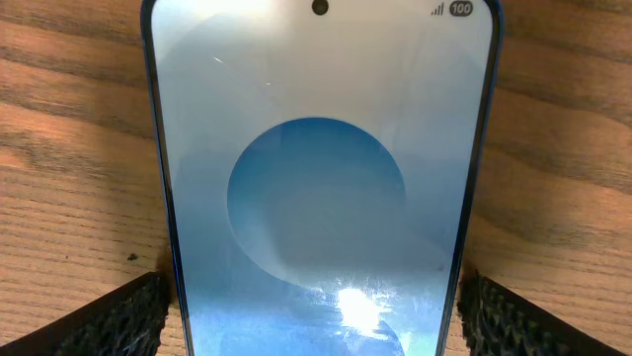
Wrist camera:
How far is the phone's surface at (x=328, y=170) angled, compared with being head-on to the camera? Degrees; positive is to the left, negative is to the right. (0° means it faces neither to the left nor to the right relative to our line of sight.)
-2
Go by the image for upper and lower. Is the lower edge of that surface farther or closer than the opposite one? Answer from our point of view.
farther
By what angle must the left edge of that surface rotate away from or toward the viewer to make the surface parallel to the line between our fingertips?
0 degrees
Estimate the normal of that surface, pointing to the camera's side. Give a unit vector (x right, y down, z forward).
[-0.01, 0.29, -0.96]
